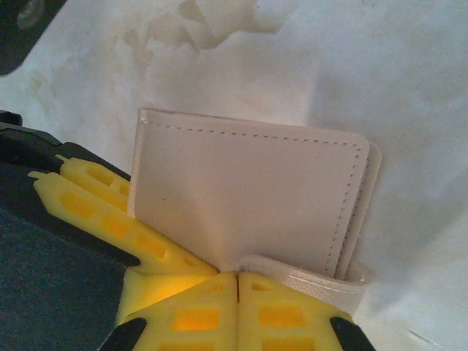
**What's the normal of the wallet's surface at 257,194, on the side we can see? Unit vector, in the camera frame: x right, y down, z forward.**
[0.02, 0.32, -0.95]

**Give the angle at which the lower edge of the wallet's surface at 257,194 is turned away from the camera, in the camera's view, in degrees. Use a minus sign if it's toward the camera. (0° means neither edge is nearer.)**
22

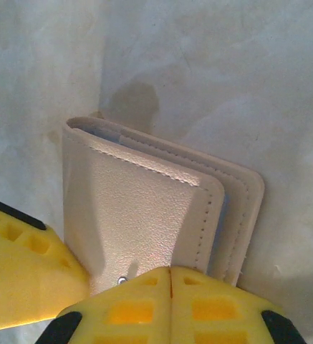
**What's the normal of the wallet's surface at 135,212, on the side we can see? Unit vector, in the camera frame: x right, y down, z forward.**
[-0.56, 0.21, -0.80]

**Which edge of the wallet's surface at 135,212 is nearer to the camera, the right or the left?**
right

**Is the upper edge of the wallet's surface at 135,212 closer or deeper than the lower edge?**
closer

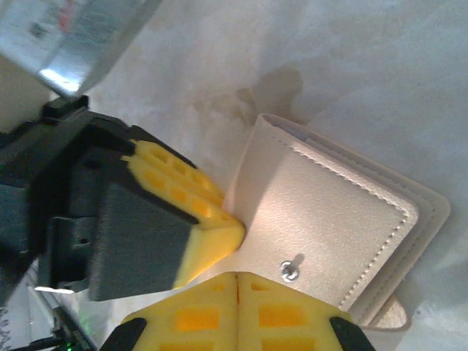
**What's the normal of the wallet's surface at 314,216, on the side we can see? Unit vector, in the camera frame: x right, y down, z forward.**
[-0.67, 0.14, -0.73]

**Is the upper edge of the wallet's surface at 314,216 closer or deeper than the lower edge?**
closer

